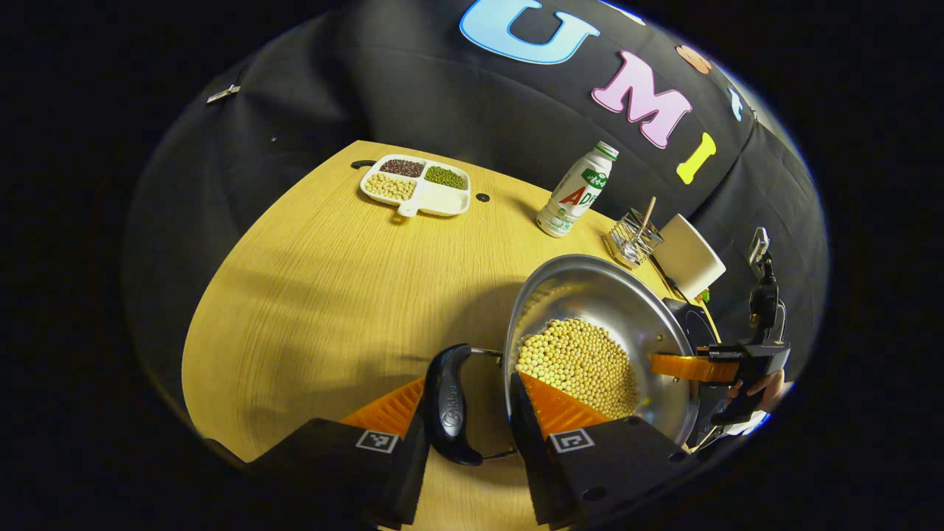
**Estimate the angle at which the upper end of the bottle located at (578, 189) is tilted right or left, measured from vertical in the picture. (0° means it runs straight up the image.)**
Right by 34°.

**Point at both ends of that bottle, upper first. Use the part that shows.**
(607, 144) and (546, 233)

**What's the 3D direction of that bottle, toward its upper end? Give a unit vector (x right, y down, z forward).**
x=0.35, y=-0.70, z=-0.62

